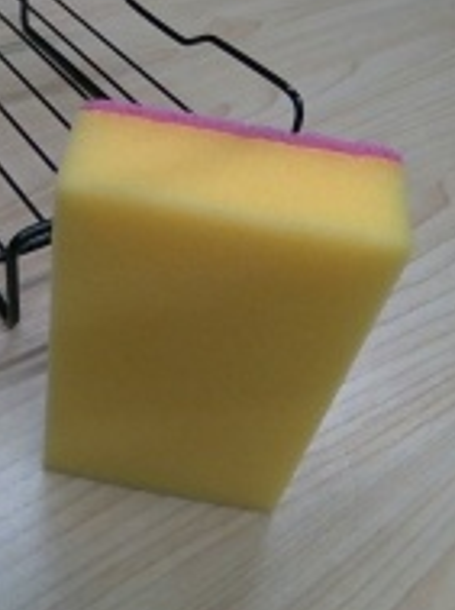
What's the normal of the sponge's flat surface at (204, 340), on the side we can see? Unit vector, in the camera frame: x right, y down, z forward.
(-0.01, 0.72, -0.69)
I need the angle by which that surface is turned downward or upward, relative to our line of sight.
Down by 49 degrees
